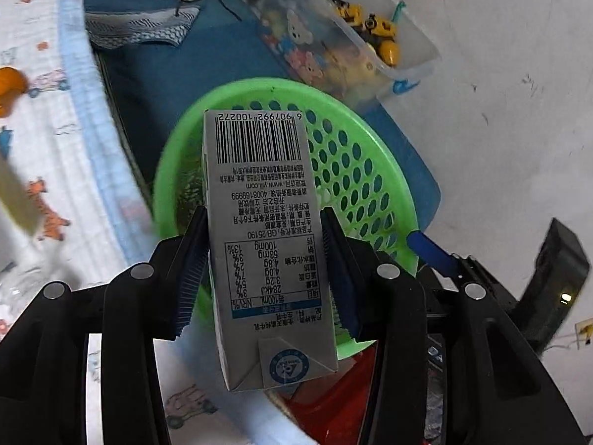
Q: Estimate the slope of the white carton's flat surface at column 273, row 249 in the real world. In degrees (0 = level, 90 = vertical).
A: 13 degrees
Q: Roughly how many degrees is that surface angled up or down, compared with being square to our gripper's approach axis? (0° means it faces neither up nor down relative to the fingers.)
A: 43 degrees up
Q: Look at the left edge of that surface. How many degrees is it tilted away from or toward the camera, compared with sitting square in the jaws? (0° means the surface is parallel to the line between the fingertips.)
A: 7 degrees toward
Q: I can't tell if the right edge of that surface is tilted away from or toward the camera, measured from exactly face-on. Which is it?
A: away
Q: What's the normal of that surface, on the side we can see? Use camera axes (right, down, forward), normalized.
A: x=0.24, y=-0.20, z=-0.95
